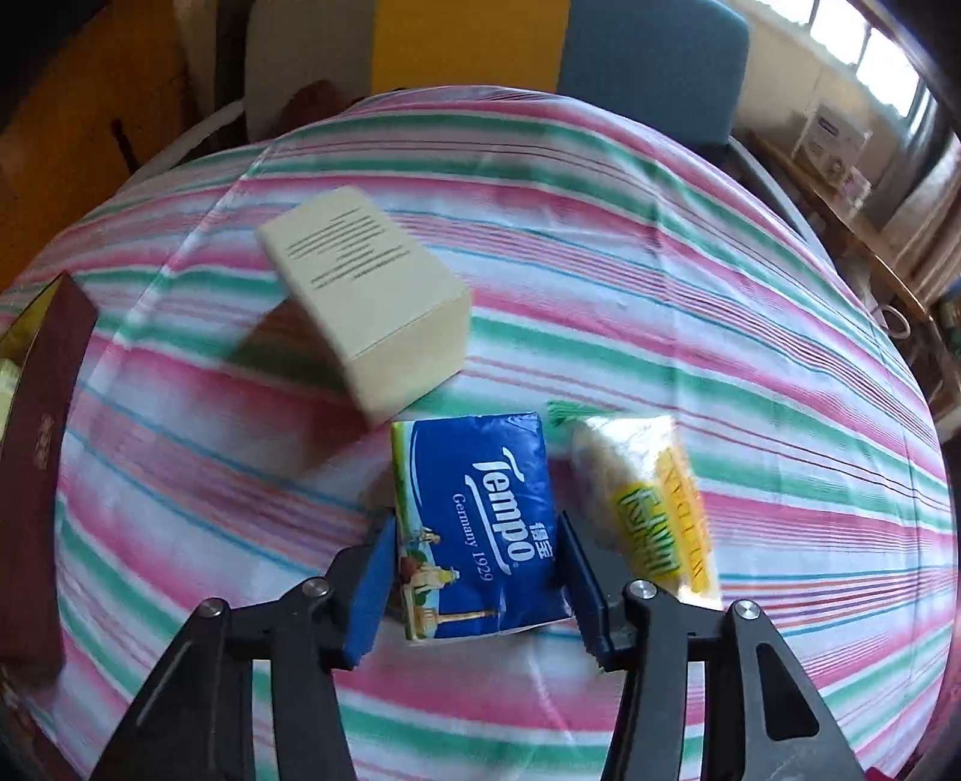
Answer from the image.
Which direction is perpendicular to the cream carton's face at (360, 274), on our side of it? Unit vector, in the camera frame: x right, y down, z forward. x=0.08, y=-0.45, z=-0.89
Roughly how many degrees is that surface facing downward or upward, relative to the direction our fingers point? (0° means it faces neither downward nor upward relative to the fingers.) 39 deg upward
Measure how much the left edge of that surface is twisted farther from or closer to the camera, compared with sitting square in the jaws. 4 deg closer to the camera
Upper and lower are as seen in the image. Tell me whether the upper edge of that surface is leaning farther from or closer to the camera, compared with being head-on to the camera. farther from the camera
